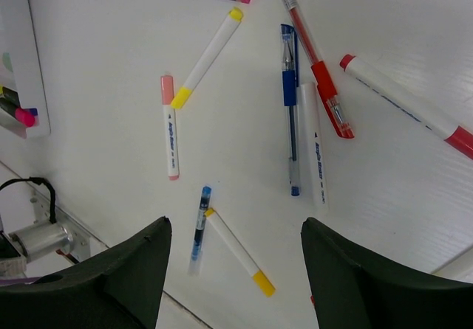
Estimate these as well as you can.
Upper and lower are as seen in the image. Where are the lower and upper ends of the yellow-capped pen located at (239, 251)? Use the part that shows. (272, 294) and (208, 210)
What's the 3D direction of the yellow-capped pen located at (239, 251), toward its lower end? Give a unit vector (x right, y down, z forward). (0.61, 0.77, -0.18)
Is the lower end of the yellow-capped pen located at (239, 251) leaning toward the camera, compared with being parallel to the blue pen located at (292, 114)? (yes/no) Yes.
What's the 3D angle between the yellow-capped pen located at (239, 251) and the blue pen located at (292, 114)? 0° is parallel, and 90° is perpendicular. 42°.
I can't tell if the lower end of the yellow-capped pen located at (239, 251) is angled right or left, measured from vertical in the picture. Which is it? Right.
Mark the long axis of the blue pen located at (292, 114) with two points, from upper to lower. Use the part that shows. (288, 23) and (294, 195)
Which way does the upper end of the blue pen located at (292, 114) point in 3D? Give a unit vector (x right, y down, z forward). (-0.10, -0.95, -0.29)
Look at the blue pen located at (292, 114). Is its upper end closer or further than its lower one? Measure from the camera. Closer.
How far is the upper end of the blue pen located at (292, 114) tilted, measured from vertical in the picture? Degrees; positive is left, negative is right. 2
